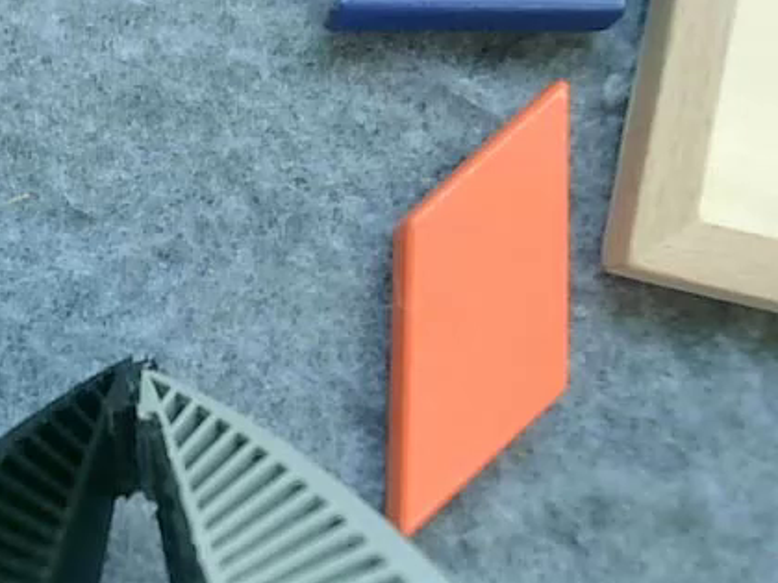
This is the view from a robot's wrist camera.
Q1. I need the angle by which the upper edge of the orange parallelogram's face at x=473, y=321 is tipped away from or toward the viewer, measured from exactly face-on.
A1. 0 deg.

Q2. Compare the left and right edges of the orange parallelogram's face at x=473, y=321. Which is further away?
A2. Right.

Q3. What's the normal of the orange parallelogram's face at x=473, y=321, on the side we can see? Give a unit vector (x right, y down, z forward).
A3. [0.27, -0.04, -0.96]

